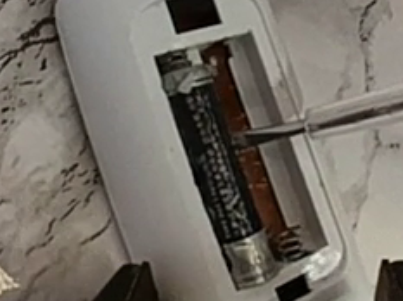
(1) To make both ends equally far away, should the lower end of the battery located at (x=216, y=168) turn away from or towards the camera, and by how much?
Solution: turn it 3 deg towards the camera
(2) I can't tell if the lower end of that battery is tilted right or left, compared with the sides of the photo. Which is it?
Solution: right
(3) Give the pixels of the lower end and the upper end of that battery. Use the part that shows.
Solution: (x=259, y=284) and (x=175, y=51)
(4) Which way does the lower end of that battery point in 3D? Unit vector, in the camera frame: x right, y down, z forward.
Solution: (0.33, 0.94, 0.02)
